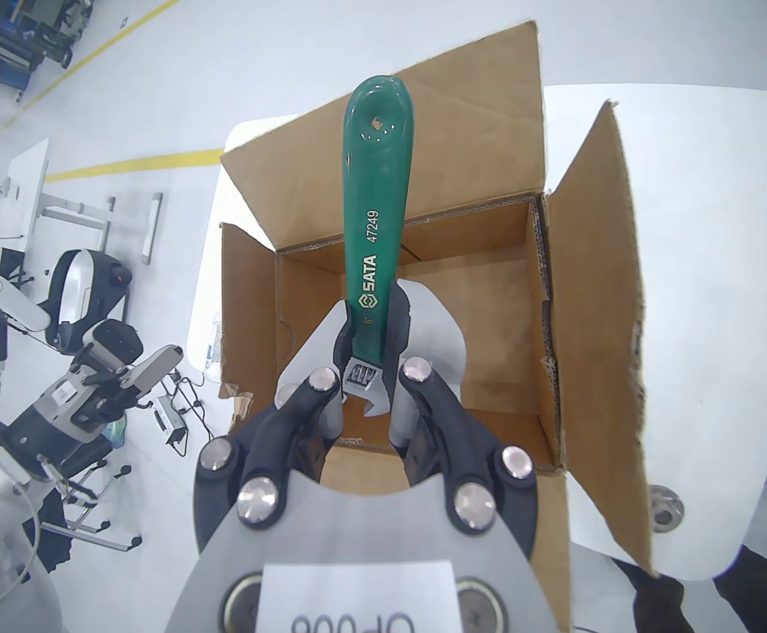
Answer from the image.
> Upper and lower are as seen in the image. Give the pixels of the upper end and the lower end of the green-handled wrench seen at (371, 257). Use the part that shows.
(377, 75) and (365, 414)
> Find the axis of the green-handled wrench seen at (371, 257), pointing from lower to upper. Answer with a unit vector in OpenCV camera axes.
[0.06, -0.86, -0.51]
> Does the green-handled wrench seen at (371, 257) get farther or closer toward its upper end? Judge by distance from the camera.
closer
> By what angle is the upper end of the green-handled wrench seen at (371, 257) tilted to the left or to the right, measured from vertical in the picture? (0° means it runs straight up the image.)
to the right by 2°
